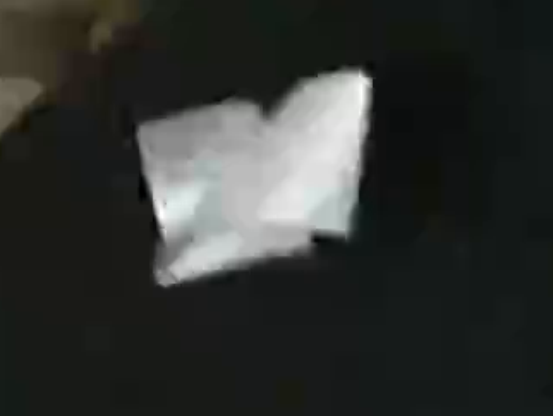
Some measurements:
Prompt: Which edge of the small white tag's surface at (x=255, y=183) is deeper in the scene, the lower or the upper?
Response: Upper.

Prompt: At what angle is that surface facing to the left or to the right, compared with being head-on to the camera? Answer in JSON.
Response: {"direction": "left", "degrees": 34}

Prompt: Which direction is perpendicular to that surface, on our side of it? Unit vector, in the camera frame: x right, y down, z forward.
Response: (-0.51, -0.35, -0.79)

